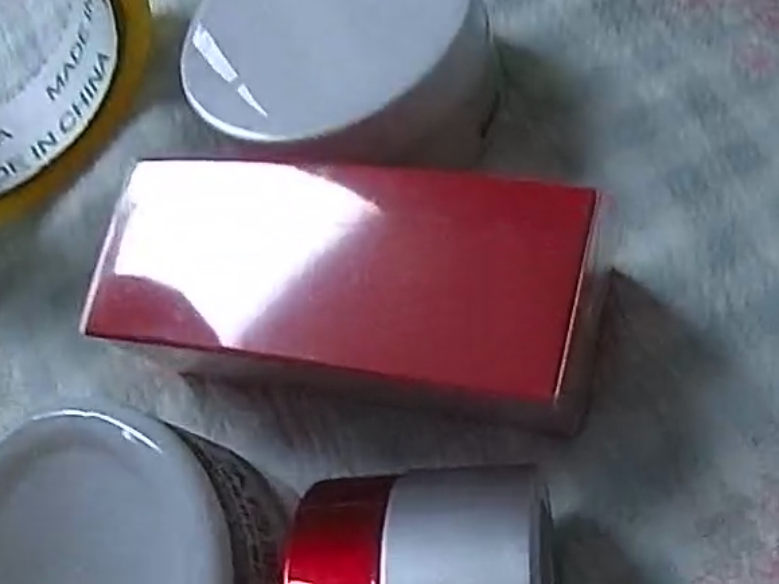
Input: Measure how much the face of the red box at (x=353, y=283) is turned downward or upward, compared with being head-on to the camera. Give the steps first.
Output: Normal (right, down, forward): (-0.31, -0.32, -0.89)
Result: 21° upward
